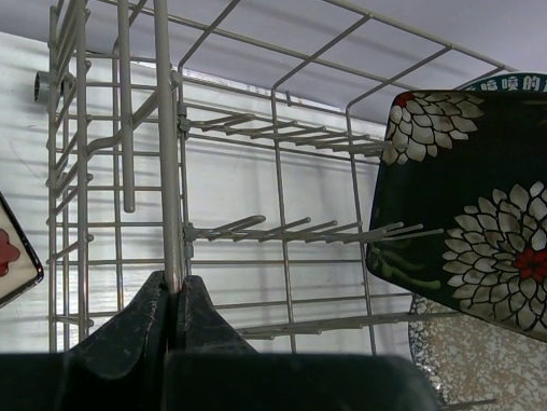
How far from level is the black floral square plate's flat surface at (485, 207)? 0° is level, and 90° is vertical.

85°

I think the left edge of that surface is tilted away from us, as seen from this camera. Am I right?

Yes

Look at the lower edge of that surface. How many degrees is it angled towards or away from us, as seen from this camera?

3° away from us

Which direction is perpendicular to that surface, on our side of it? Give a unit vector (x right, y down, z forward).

x=-0.70, y=0.05, z=-0.72

